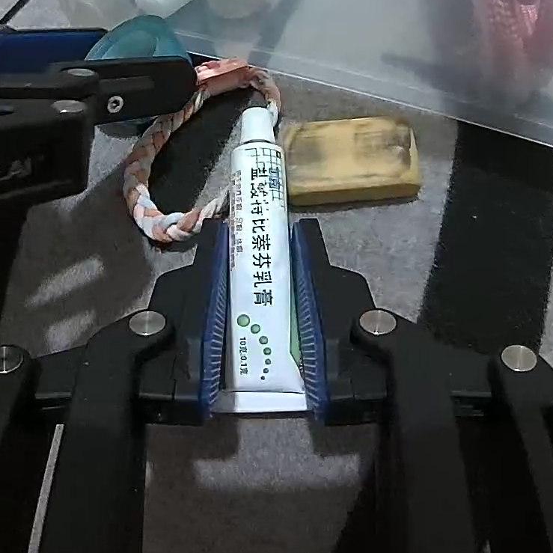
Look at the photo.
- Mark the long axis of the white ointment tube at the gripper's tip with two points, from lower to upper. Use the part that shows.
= [262, 414] and [258, 101]
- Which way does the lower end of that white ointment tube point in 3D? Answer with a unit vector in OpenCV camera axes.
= x=0.03, y=0.93, z=-0.38
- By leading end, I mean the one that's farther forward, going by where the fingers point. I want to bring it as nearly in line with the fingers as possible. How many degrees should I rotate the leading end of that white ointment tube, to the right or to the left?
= 0°.
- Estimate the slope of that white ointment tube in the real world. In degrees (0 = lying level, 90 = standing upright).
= 3°.
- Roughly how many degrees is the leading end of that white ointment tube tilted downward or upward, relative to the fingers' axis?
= 34° upward.
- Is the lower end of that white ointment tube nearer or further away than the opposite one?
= Nearer.
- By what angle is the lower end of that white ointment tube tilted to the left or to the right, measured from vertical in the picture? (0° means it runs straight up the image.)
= 1° to the right.
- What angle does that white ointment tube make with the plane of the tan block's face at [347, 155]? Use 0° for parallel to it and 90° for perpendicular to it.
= 7°.
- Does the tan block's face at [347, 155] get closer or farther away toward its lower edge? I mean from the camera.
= Closer.
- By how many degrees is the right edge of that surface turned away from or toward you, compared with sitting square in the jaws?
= 8° toward me.
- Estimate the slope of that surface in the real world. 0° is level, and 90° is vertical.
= 4°.
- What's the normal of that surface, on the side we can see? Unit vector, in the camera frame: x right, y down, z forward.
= x=-0.08, y=-0.26, z=-0.96
